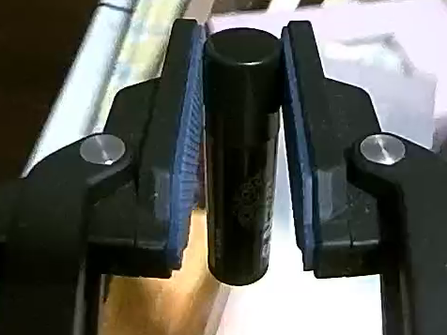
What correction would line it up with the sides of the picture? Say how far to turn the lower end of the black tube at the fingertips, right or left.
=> turn it 2 degrees right
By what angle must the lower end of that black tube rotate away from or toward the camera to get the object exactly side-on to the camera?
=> turn it 44 degrees toward the camera
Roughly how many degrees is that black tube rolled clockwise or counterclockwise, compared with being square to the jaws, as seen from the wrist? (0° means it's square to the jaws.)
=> 1 degree clockwise
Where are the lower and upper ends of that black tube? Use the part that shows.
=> (x=237, y=285) and (x=245, y=29)
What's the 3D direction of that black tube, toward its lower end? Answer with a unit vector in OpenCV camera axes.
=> (-0.01, 0.74, 0.67)
